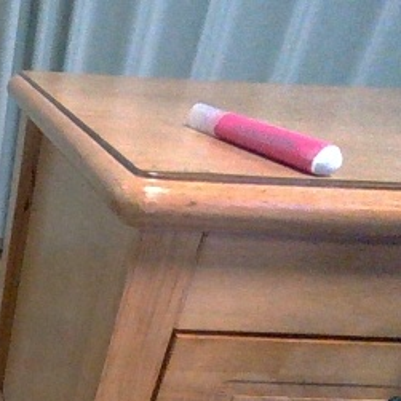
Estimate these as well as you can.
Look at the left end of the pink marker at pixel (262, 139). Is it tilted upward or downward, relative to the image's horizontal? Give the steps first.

Ends: left (190, 113); right (339, 167)
Result: upward

